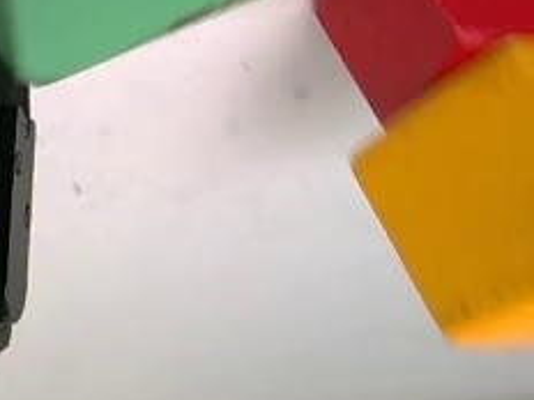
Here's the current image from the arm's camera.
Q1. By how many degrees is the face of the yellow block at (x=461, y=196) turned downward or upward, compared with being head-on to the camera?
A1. Downward by 4°

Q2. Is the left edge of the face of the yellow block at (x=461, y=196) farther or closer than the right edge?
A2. Farther

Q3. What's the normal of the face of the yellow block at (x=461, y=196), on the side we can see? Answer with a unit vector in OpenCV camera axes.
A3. x=-0.74, y=0.05, z=-0.67

